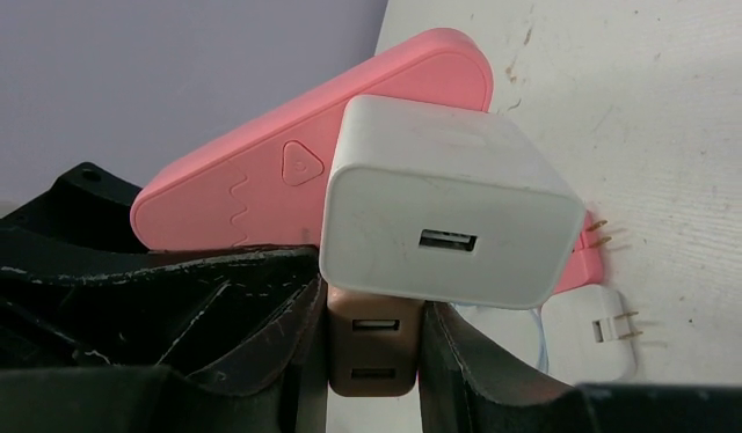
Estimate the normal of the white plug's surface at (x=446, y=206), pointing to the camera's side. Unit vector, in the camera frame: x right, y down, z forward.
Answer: (-0.02, 0.47, -0.88)
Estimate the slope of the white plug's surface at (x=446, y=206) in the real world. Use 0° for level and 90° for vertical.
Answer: 69°
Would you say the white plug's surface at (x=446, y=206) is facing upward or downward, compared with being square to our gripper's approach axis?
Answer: up
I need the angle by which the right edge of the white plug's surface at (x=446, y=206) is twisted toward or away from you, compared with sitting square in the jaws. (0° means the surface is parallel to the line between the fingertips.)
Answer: 0°
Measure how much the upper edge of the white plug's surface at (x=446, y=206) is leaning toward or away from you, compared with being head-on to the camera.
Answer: 27° toward
